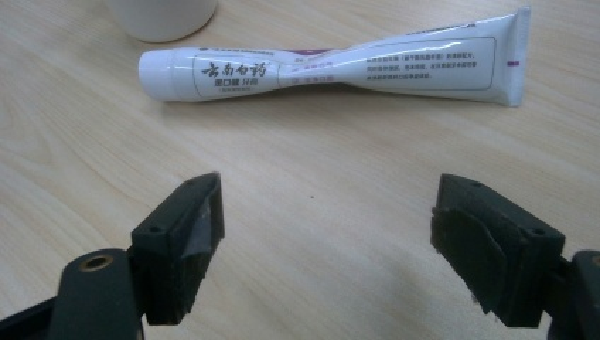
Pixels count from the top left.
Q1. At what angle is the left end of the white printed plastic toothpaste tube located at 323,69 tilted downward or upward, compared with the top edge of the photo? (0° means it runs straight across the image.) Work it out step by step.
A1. Ends: left 140,79; right 527,59
Result: downward by 3°

